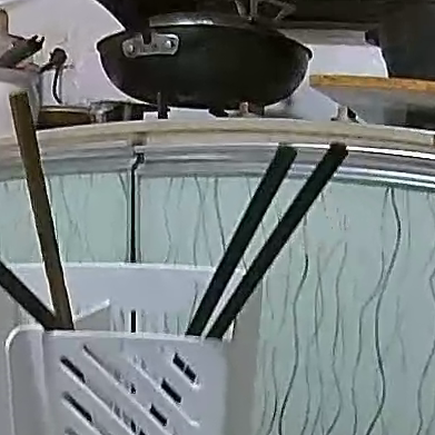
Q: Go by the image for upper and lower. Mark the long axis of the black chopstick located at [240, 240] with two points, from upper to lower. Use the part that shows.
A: [290, 146] and [191, 337]
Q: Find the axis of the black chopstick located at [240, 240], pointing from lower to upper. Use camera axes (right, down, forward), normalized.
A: x=0.38, y=-0.82, z=-0.43
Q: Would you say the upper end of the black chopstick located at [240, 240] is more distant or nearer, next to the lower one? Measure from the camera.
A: Nearer.
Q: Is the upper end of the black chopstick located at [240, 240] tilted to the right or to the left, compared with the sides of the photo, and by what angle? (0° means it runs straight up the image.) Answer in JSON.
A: {"direction": "right", "degrees": 27}
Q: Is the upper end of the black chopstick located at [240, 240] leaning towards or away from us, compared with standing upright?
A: Towards.
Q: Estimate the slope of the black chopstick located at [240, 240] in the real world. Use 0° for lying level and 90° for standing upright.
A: 58 degrees.
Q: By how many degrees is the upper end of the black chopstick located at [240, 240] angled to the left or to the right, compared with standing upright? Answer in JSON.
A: {"direction": "right", "degrees": 22}
